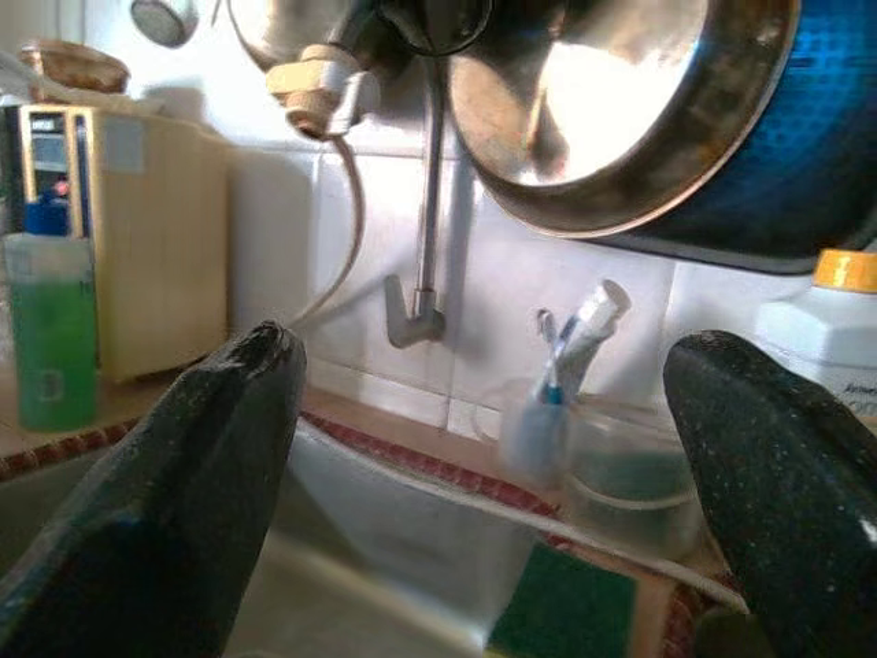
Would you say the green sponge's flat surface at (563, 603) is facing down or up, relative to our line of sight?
up

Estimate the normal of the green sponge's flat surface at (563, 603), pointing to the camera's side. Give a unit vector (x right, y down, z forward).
(0.05, -0.96, -0.28)

